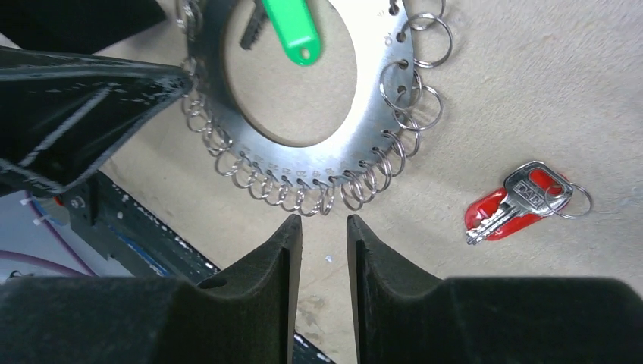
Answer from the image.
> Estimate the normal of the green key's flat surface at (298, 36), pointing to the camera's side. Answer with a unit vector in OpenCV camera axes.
x=-0.42, y=0.62, z=-0.67
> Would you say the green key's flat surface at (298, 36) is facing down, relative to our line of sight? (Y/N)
Y
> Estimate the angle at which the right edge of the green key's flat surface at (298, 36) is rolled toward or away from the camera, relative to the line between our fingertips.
24° toward the camera
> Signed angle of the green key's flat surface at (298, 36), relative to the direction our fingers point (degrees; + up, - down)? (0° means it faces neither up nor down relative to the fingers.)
8
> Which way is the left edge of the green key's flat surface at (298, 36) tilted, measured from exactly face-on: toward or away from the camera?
away from the camera
